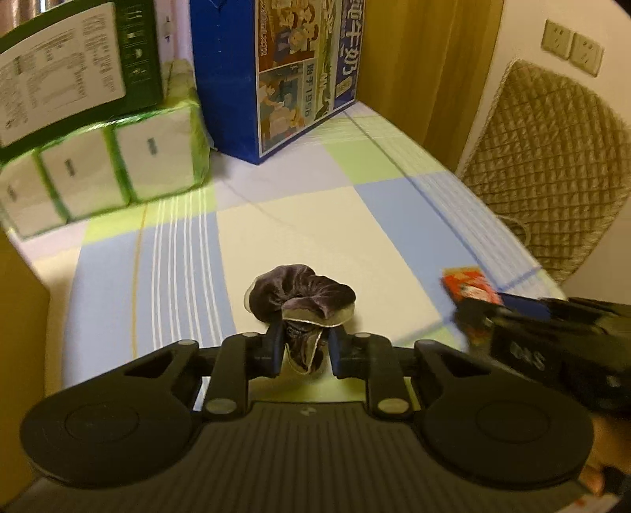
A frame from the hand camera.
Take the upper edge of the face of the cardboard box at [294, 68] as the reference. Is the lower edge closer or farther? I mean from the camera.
Farther.

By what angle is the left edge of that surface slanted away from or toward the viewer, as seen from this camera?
57° toward the viewer.

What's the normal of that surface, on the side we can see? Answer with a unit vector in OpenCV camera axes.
[0.86, 0.41, -0.29]

